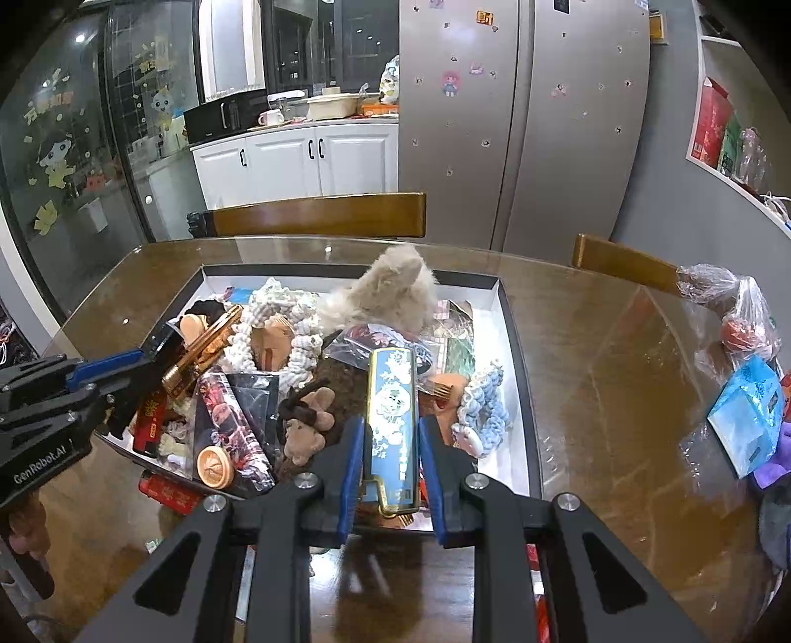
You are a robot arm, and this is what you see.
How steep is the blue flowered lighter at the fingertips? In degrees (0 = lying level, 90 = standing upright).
3 deg
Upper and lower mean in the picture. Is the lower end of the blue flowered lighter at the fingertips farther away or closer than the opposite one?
closer
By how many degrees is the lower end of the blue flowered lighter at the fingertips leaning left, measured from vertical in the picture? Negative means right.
2
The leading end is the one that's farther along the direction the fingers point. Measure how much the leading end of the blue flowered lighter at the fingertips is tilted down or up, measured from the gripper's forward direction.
up by 37 deg
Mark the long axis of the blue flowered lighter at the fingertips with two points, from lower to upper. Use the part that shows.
(388, 516) and (393, 347)
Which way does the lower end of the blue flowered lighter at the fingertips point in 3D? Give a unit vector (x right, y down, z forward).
x=-0.01, y=0.74, z=-0.67
